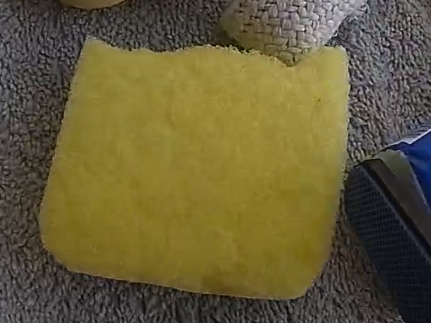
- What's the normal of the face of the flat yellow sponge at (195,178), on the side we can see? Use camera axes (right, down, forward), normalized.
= (0.16, -0.14, -0.98)
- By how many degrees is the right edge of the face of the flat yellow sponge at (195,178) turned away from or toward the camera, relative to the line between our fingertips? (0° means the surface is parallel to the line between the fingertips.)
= 0°
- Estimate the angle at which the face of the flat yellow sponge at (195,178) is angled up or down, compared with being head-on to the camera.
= Up by 6°
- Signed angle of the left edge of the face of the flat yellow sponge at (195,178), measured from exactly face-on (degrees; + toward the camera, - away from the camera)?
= 7
